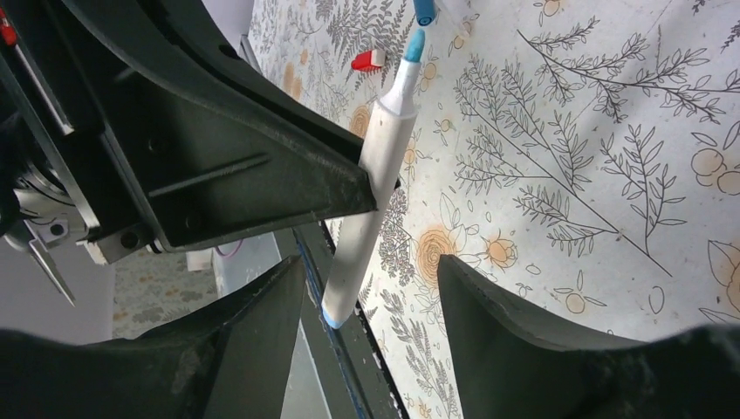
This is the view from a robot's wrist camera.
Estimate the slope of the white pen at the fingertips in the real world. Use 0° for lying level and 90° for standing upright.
5 deg

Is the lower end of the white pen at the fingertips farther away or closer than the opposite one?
farther away

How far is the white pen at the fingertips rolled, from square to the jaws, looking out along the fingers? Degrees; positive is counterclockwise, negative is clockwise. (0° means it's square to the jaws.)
-15

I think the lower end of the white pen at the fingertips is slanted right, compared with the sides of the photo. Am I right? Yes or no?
no

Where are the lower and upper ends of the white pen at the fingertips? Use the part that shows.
(334, 328) and (420, 29)

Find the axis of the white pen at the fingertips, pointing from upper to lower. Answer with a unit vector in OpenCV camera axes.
[-0.24, 0.81, 0.54]

